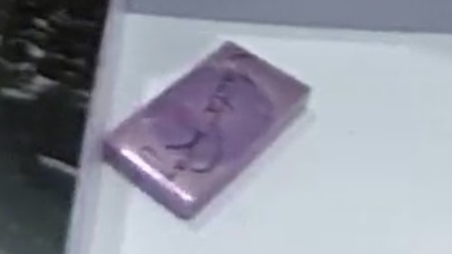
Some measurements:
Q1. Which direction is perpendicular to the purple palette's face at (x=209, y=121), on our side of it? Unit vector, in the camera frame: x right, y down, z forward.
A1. (0.11, -0.60, -0.79)

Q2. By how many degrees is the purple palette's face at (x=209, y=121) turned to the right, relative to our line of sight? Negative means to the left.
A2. 7

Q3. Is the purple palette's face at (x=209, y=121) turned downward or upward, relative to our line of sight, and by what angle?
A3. 38 degrees upward

